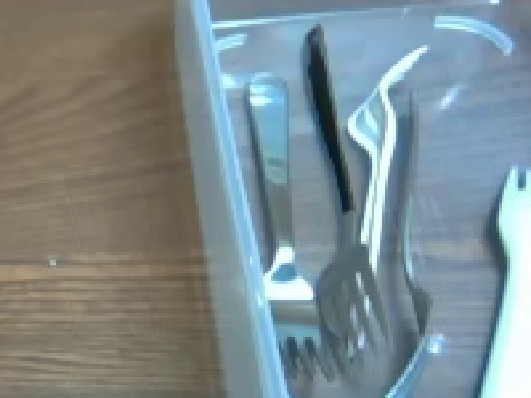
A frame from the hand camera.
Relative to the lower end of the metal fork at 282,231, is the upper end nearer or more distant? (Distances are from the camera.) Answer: More distant
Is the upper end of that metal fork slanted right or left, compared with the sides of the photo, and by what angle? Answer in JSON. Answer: {"direction": "left", "degrees": 7}
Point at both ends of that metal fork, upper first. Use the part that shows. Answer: 262,75 and 300,381
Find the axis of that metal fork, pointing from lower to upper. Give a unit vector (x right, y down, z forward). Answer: x=-0.11, y=-0.73, z=0.68
